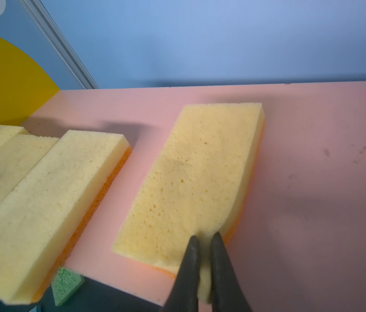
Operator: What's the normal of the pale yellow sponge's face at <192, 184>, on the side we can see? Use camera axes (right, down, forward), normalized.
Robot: (-0.31, -0.58, -0.75)
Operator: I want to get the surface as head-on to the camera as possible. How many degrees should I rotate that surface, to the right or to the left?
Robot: turn it right by 18 deg
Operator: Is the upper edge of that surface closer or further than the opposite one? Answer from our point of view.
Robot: further
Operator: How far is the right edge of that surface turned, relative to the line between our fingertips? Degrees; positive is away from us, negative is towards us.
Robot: -14
